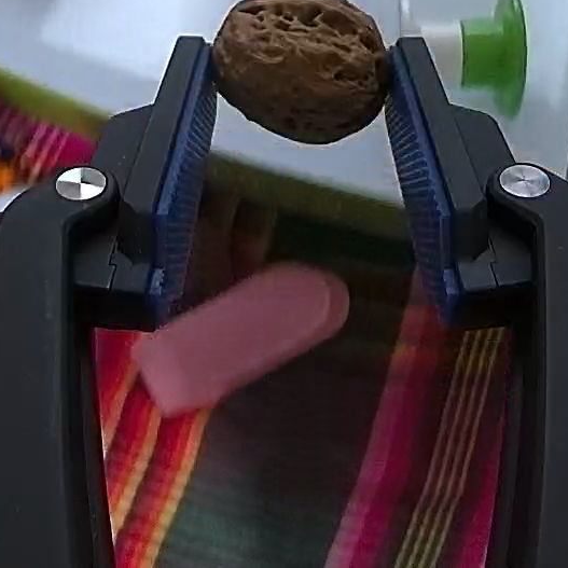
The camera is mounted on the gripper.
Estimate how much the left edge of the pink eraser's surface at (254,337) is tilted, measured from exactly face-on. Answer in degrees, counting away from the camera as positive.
13
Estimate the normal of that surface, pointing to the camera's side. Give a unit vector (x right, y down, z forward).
(-0.19, -0.04, -0.98)
